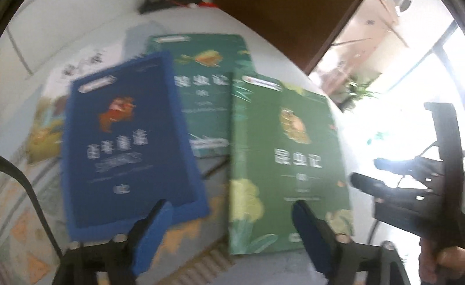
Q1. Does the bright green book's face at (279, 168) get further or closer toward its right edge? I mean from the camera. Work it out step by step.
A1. Normal (right, down, forward): x=0.26, y=-0.41, z=-0.87
Result: Further.

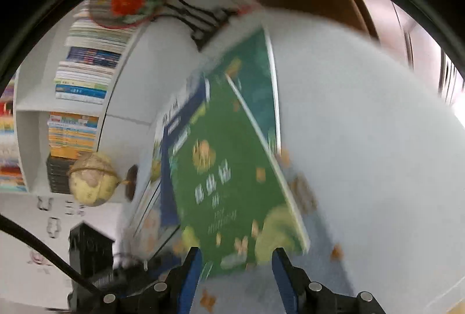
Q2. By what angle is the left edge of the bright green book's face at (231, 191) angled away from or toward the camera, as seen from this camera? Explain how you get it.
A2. Normal (right, down, forward): x=-0.70, y=-0.24, z=-0.67
Result: Away by 45°.

